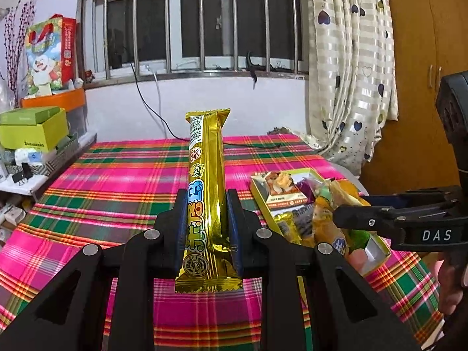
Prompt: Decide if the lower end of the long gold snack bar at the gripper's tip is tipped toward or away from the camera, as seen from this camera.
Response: Toward

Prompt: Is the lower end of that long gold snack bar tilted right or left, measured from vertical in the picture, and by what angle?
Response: 0°

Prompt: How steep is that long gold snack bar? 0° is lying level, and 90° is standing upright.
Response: 32°

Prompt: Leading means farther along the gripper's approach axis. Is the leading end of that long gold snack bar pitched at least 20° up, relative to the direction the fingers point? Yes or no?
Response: Yes

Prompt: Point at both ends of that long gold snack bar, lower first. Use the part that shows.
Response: (208, 293) and (206, 109)

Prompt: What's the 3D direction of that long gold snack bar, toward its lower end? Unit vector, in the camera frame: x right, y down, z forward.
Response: [0.07, 0.90, -0.43]

